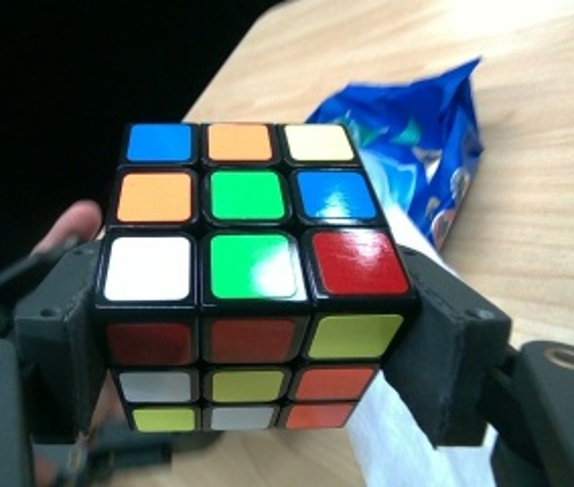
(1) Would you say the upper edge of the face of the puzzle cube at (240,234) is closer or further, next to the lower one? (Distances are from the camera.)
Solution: further
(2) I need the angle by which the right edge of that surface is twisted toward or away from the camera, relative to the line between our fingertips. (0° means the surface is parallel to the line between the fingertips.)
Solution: 0 degrees
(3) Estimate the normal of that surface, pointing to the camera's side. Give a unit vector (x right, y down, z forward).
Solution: x=0.15, y=-0.65, z=-0.75
